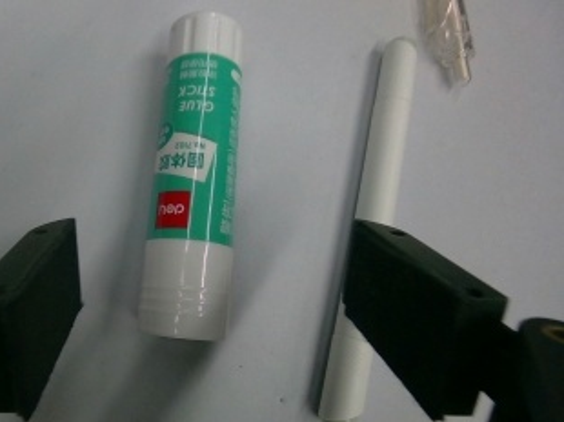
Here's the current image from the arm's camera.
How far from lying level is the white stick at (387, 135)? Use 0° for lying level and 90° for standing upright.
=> 1 deg
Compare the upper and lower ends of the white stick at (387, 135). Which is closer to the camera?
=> Lower
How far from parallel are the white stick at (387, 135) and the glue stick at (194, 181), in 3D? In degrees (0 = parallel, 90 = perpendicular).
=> 11 deg
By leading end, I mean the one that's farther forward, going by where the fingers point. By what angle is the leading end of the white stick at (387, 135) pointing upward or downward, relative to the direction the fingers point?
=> Up by 60 deg
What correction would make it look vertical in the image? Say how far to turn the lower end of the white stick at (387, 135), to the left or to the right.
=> Turn it right by 10 deg
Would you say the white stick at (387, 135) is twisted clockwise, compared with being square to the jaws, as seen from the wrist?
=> Yes
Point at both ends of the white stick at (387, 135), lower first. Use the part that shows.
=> (371, 222) and (403, 39)
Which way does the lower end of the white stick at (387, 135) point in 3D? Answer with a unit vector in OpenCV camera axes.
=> (-0.21, 0.93, -0.29)
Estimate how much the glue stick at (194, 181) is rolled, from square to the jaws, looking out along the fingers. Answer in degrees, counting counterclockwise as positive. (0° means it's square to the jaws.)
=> -6
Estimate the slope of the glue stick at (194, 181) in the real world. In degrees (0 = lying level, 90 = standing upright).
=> 2 deg
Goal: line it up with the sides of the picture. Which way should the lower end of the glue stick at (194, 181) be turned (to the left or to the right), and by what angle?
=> Turn it right by 5 deg
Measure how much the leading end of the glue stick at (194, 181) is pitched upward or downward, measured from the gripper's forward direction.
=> Up by 63 deg
